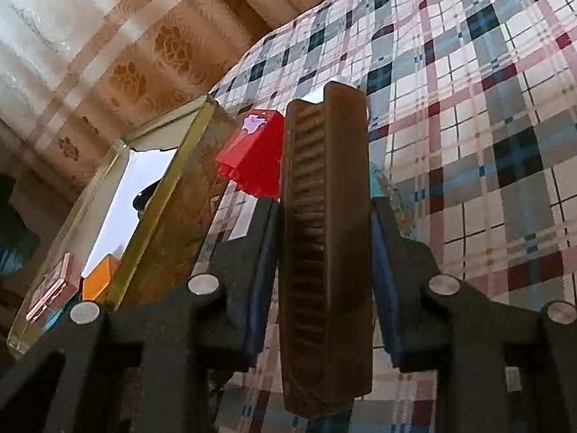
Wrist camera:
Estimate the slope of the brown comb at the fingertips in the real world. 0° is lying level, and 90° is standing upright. 22 degrees
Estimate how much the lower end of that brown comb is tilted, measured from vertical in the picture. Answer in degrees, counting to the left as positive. -1
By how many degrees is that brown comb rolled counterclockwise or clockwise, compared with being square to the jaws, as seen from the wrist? CCW by 1 degree
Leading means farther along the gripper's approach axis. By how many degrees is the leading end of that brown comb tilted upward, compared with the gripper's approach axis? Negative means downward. 50
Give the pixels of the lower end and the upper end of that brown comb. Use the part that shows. (331, 416) and (324, 82)
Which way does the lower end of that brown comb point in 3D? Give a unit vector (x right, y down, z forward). (-0.01, 0.99, -0.16)
